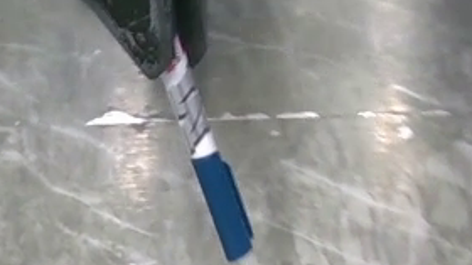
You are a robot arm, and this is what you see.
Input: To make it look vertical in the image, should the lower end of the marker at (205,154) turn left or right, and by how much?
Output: Turn it left by 20°
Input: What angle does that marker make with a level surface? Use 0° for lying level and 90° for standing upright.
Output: 23°
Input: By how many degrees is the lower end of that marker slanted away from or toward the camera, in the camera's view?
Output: Away from the camera by 10°
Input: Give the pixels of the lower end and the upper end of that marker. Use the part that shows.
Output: (244,257) and (164,43)
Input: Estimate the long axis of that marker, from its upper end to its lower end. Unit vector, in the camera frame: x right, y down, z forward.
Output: (0.33, 0.93, 0.16)
